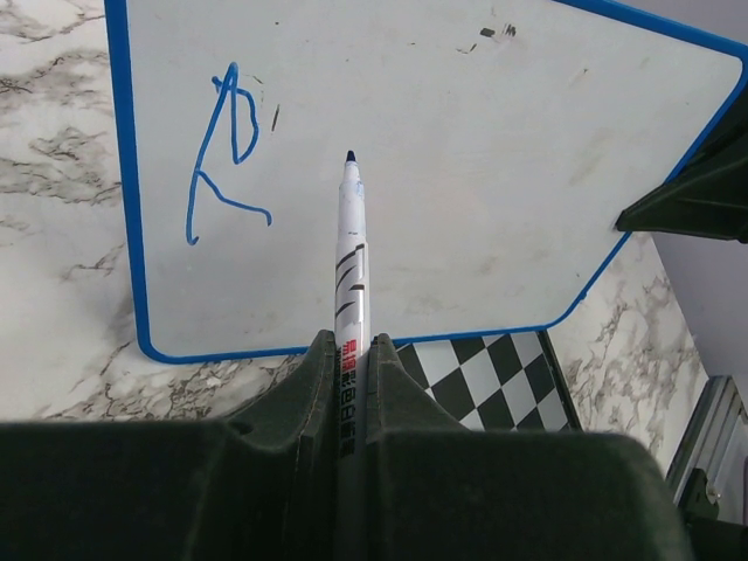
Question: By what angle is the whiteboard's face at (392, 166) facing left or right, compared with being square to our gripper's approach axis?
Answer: right by 19 deg

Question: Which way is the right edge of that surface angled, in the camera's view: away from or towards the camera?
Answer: away from the camera

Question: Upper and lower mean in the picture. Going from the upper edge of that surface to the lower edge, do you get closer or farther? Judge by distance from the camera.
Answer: farther

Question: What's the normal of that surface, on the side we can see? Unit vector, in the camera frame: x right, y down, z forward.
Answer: x=0.32, y=0.67, z=-0.67

